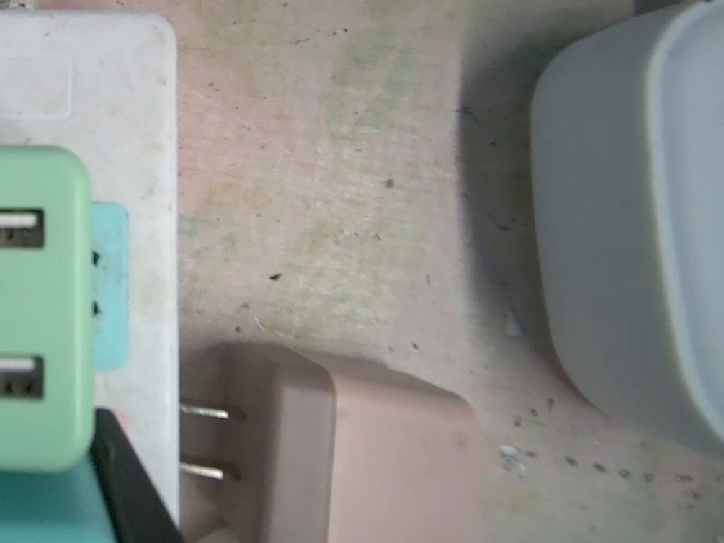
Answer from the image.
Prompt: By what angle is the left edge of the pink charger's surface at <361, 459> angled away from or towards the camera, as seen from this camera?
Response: 32 deg towards

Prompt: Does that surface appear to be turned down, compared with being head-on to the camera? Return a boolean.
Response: true

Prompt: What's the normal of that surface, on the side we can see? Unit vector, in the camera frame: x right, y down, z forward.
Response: [0.54, 0.07, -0.84]

